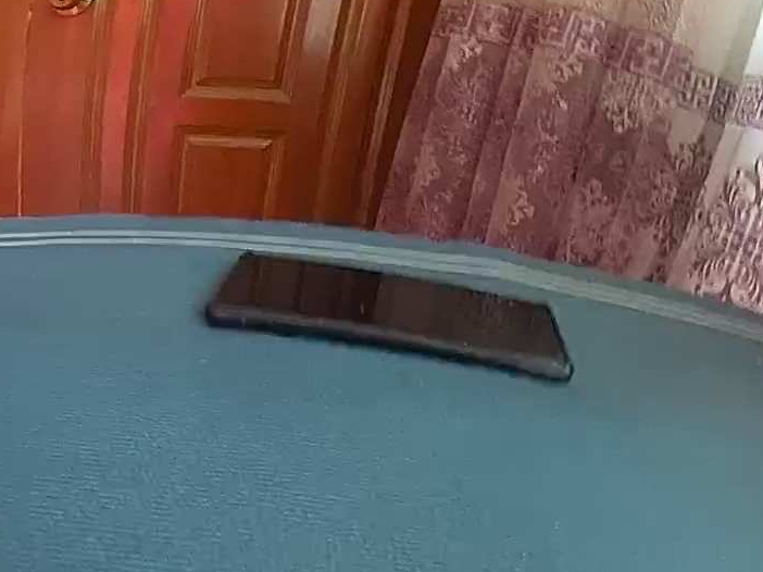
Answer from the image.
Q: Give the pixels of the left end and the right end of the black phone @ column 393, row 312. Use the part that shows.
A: column 208, row 285 and column 577, row 352
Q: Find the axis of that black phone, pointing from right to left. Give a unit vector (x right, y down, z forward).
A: x=-0.98, y=-0.19, z=0.00
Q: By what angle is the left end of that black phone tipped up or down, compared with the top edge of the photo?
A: 10° up
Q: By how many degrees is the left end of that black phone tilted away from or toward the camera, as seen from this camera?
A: 2° toward
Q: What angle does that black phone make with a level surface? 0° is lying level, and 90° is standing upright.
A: 1°
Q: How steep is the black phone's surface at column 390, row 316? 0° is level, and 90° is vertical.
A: 1°
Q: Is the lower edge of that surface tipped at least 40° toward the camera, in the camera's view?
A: yes
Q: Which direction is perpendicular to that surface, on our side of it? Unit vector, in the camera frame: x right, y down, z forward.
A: x=0.17, y=-0.90, z=-0.39
